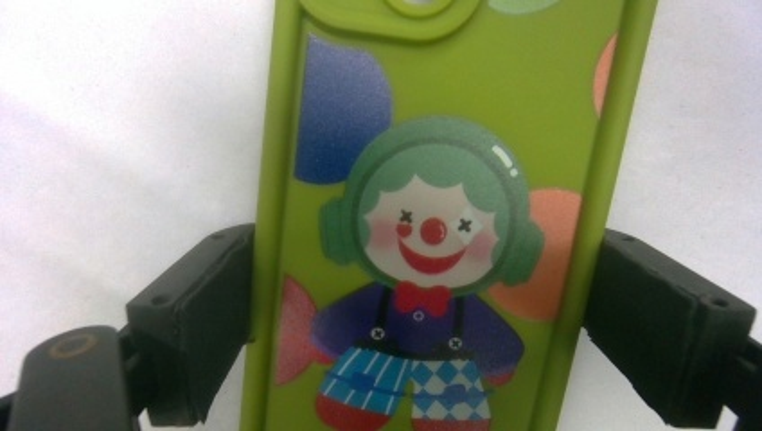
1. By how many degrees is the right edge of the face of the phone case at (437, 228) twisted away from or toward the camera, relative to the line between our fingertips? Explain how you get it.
Normal (right, down, forward): [-0.03, 0.14, -0.99]
Line between the fingertips: [1.00, 0.01, 0.01]
Result: 2° toward the camera
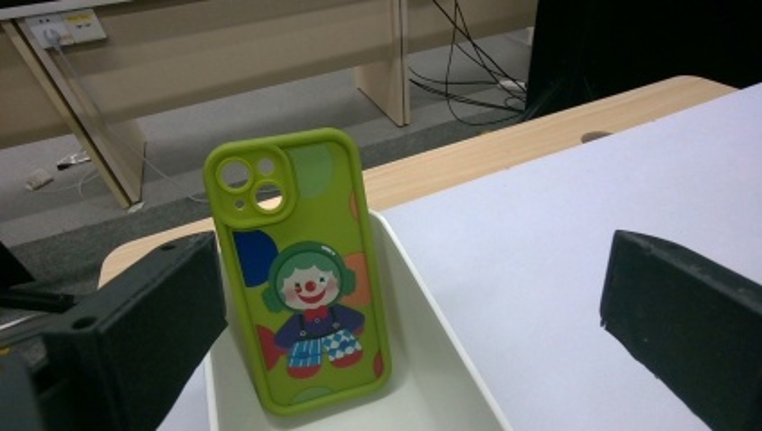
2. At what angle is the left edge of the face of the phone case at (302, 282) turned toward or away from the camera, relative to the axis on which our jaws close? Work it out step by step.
Normal (right, down, forward): [0.23, 0.20, -0.95]
Line between the fingertips: [1.00, 0.00, 0.00]
Result: 13° toward the camera
